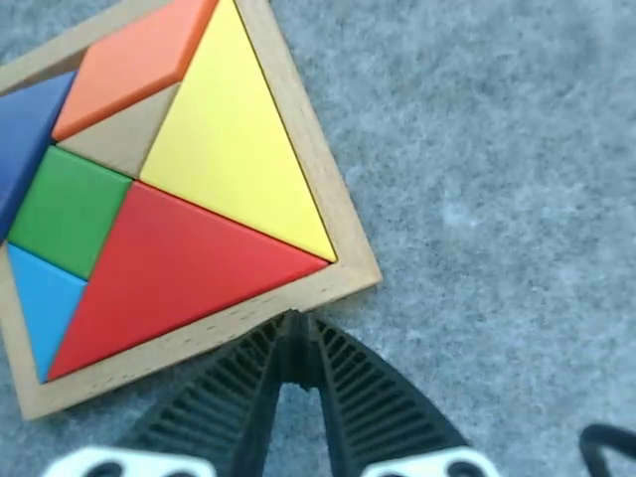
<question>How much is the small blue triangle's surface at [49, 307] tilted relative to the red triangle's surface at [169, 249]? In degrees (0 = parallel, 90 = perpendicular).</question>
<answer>5°</answer>
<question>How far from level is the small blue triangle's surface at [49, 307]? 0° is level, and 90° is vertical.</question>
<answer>4°</answer>
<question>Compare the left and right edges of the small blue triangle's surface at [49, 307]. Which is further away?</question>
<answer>Left</answer>
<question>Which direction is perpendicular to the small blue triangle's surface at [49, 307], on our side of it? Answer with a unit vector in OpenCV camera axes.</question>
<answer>x=-0.11, y=-0.14, z=-0.98</answer>
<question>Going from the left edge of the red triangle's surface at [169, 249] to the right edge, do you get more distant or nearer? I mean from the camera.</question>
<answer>Nearer</answer>
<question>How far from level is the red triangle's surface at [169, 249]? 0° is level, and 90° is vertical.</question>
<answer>3°</answer>
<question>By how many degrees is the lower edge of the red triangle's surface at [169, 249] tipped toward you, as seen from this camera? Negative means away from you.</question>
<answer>4</answer>
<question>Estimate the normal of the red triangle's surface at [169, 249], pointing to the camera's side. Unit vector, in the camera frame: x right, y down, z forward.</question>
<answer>x=-0.18, y=-0.08, z=-0.98</answer>
